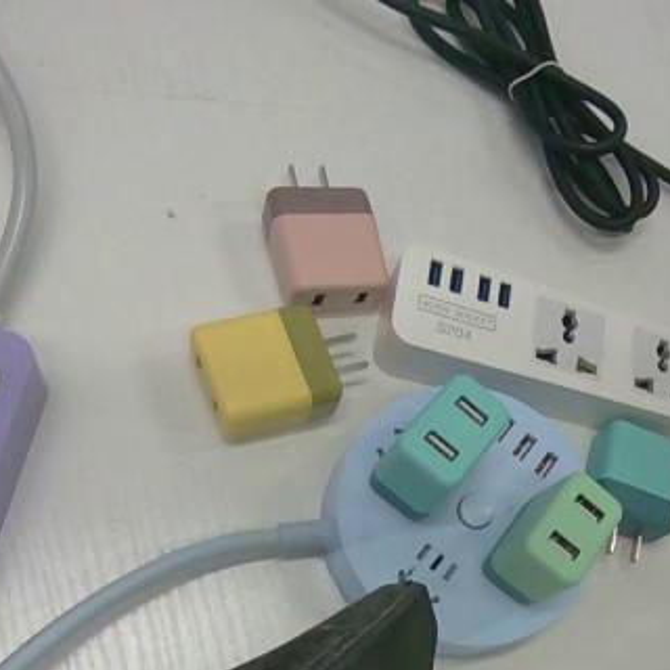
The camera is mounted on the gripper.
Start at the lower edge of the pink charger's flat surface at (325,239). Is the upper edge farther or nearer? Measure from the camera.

farther

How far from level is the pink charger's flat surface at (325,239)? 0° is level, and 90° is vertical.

2 degrees

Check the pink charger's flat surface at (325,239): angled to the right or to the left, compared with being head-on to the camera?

to the right

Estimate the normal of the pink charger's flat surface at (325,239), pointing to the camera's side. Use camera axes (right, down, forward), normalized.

[0.16, -0.41, -0.90]

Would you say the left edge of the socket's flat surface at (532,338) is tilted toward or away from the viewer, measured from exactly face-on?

toward the viewer

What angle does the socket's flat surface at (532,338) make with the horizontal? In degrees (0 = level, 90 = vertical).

0 degrees

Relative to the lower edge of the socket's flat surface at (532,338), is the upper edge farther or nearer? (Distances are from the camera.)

farther

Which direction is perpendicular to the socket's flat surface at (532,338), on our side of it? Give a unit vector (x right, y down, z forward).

[0.18, -0.44, -0.88]

